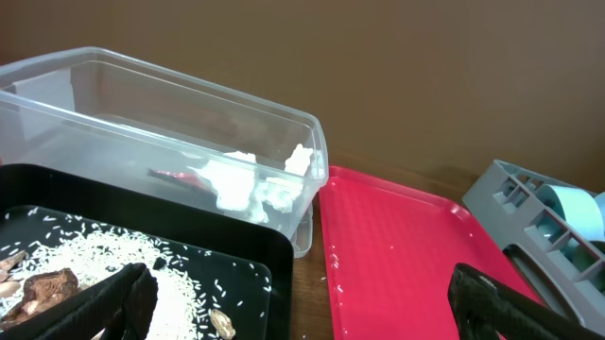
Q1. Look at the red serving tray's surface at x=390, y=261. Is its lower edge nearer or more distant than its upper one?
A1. nearer

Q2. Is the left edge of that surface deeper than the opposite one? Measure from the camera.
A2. no

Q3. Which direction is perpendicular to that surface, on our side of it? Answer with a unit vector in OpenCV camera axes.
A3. x=0.32, y=-0.82, z=-0.48

